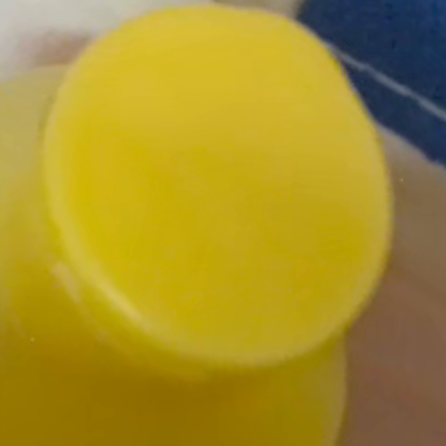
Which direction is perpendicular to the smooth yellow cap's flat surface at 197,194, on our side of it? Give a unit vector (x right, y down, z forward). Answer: (0.27, -0.28, -0.92)
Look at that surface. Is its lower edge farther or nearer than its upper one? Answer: Nearer.
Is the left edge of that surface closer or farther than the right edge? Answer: Closer.
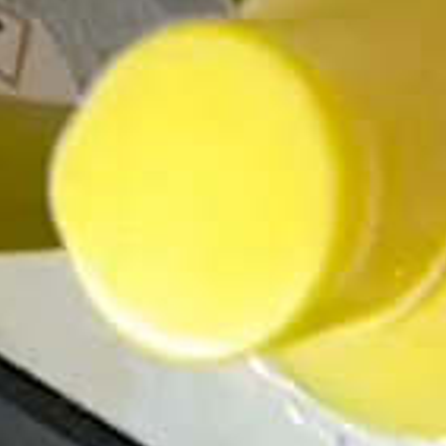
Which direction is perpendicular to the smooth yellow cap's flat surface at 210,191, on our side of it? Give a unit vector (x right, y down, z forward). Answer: (-0.46, 0.06, -0.89)
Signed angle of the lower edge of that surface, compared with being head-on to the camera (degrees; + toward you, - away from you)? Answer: -3
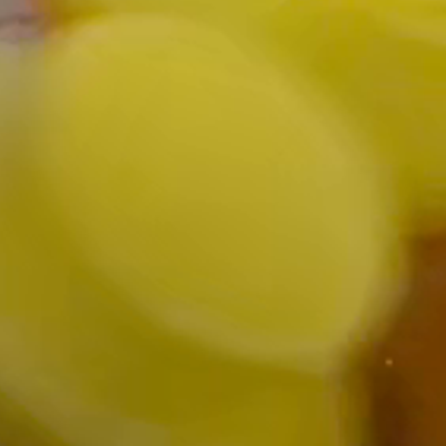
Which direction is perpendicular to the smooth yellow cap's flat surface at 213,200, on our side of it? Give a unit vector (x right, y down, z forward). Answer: (0.25, -0.34, -0.91)
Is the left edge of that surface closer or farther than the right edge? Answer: Closer.
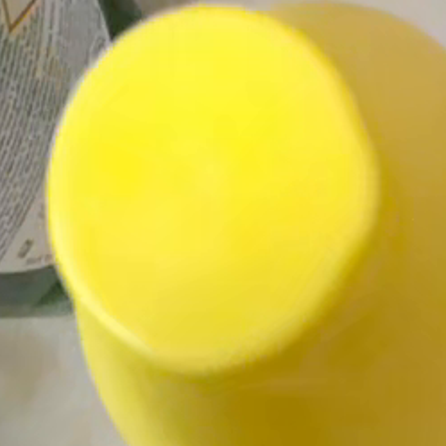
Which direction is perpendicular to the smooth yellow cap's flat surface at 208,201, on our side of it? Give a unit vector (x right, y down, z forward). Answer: (-0.20, -0.15, -0.97)
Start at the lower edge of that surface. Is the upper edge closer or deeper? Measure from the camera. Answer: Deeper.
